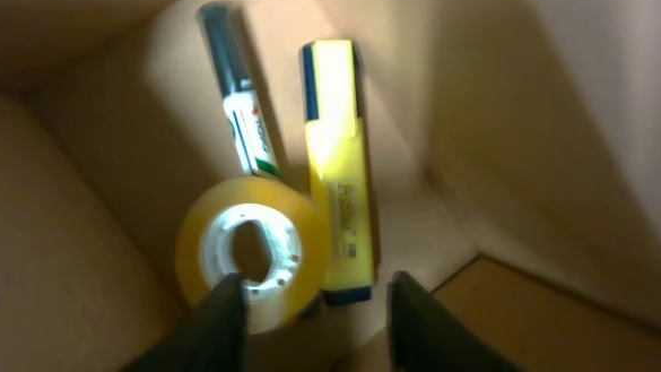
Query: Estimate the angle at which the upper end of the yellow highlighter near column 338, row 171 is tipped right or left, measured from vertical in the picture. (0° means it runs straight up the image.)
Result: 8° left.
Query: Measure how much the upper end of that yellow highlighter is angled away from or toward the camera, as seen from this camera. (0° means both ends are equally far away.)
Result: 7° toward.
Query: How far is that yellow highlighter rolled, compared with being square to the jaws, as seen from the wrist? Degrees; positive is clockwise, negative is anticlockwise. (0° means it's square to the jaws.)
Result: -9
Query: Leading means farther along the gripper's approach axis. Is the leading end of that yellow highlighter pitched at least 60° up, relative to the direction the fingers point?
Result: Yes.
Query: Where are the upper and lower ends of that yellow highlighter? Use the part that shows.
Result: column 319, row 40 and column 356, row 303
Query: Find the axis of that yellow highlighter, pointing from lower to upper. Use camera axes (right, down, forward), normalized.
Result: (-0.14, -0.98, -0.14)
